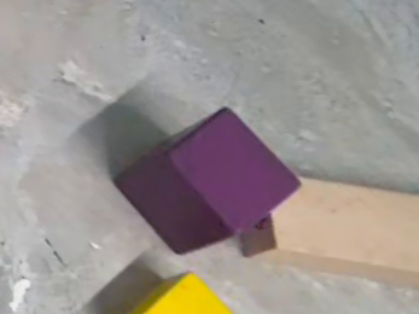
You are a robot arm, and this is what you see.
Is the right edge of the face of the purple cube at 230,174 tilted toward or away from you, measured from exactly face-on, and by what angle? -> 37° away from me
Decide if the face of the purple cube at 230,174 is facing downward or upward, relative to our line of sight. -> Upward
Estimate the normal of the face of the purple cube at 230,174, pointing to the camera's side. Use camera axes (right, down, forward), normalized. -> [0.57, -0.29, -0.77]
